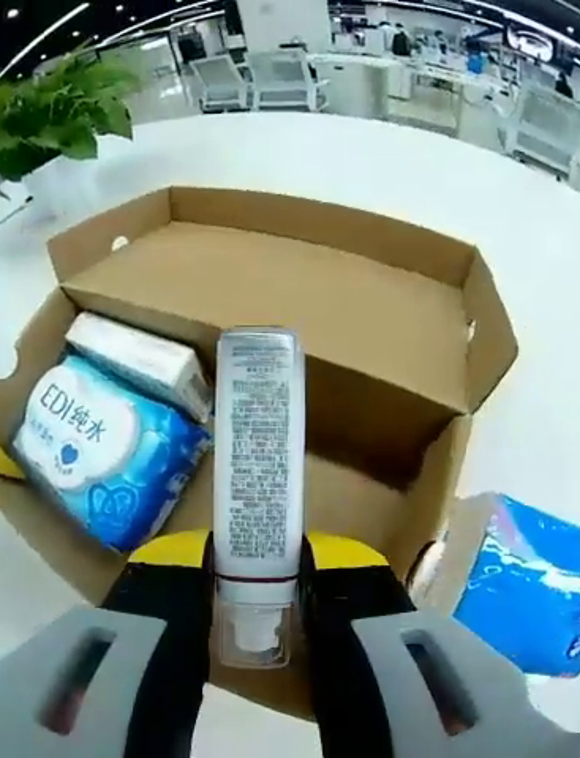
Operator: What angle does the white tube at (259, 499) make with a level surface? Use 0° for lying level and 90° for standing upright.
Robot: 22°
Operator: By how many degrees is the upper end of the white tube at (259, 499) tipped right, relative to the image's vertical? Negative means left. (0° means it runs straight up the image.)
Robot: 2
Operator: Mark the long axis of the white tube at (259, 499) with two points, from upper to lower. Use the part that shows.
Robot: (262, 327) and (252, 667)
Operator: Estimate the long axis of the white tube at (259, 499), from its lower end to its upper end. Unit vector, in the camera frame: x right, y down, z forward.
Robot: (0.01, -0.99, 0.14)
